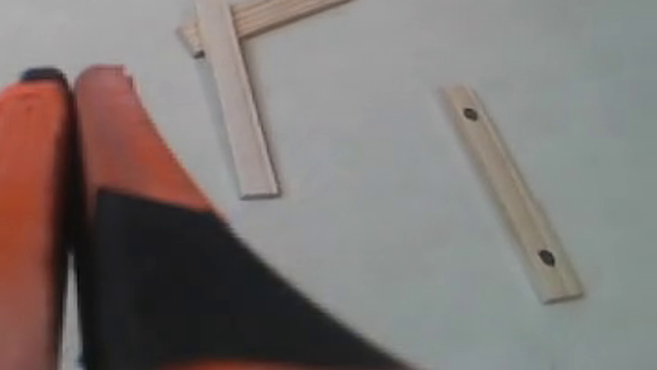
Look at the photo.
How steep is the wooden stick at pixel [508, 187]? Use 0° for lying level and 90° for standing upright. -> 1 degree
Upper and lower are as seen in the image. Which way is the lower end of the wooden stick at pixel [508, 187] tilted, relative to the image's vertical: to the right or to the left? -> Right
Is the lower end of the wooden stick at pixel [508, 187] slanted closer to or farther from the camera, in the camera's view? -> Closer
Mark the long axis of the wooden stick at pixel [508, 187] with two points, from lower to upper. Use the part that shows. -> [567, 299] and [453, 85]
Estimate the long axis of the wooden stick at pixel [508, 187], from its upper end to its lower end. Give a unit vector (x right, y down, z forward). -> (0.30, 0.87, -0.39)
